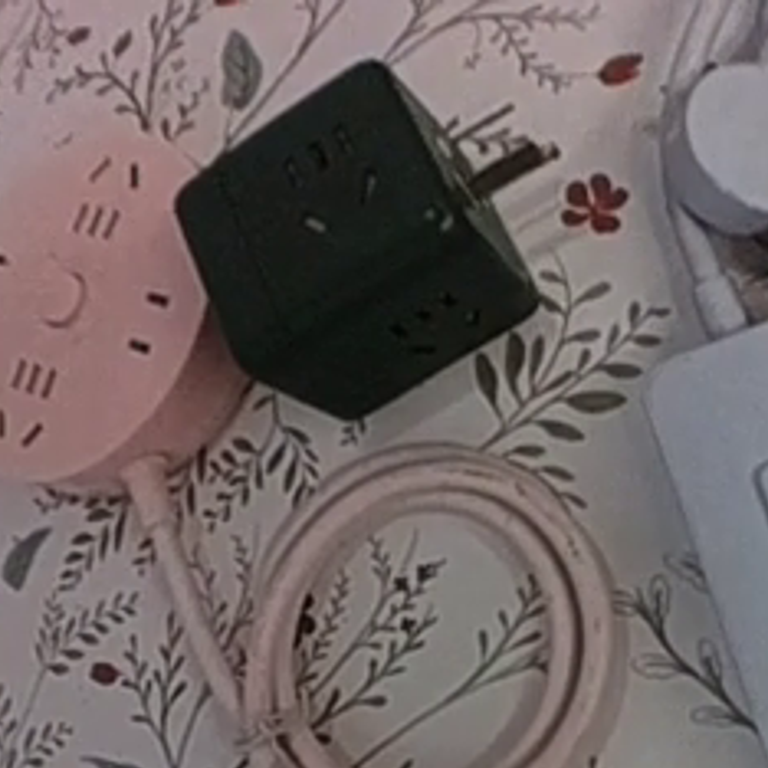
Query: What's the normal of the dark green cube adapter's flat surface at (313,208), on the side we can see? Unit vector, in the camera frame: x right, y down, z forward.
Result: [-0.40, -0.25, -0.88]
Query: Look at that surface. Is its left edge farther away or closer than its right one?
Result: farther away
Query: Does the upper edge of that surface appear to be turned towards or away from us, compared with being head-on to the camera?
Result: away
